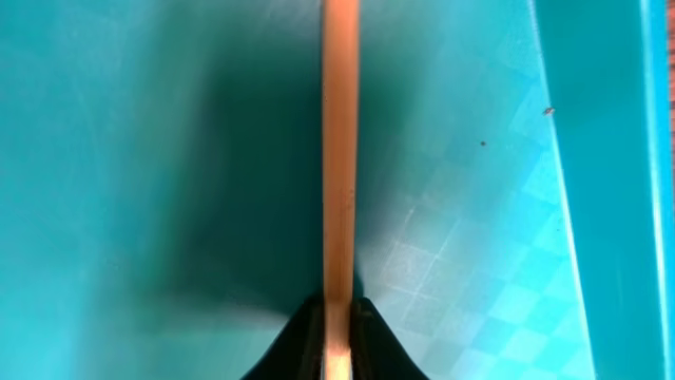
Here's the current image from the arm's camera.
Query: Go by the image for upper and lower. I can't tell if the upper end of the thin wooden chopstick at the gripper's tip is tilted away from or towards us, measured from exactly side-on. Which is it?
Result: towards
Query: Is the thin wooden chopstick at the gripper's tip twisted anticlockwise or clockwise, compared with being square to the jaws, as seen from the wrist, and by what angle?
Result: 0°
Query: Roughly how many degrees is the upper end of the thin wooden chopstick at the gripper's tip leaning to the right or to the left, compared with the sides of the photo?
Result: 1° right
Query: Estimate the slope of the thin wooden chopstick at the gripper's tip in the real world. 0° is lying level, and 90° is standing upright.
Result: 3°
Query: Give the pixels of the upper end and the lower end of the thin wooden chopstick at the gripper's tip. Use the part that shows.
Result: column 341, row 0 and column 336, row 379
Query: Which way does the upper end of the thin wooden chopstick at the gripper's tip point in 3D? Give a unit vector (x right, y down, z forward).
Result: x=0.01, y=-0.97, z=-0.26
